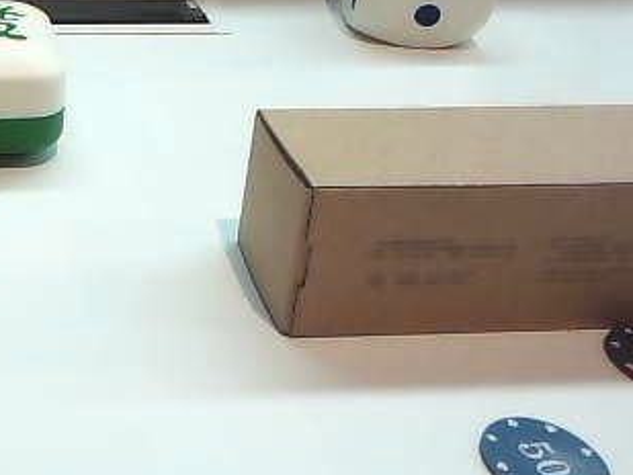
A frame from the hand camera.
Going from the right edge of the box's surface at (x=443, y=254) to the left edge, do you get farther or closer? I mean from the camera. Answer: Closer
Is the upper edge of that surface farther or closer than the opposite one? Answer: Closer
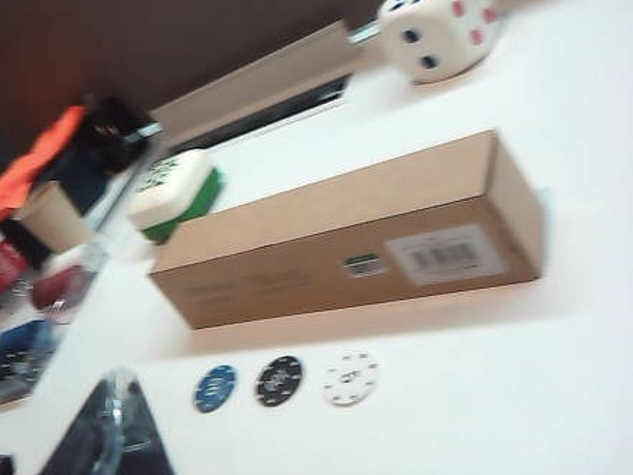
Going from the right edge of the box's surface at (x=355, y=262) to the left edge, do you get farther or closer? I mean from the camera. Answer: Farther
